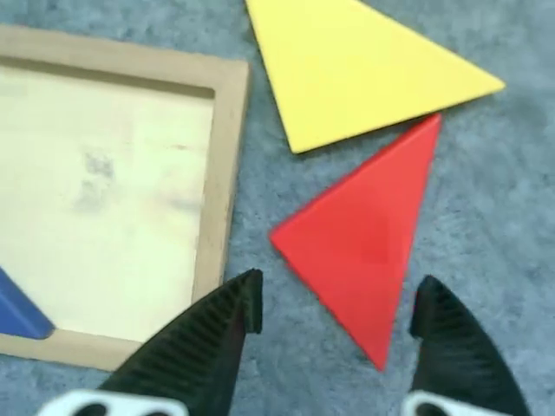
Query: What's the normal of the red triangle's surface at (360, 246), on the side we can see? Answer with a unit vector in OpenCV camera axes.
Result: (-0.06, 0.28, -0.96)
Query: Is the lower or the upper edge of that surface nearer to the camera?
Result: Upper
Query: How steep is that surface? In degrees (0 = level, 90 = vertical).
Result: 1 degree
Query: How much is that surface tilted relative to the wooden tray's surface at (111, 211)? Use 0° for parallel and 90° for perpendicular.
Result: 1 degree
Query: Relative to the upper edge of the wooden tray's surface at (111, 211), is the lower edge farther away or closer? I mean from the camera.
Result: Farther away
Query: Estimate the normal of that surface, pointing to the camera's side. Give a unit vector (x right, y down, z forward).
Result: (-0.06, 0.27, -0.96)
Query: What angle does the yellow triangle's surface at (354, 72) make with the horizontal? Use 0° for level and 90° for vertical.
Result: 2 degrees
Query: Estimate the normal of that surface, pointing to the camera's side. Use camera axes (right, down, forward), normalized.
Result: (-0.06, 0.25, -0.97)
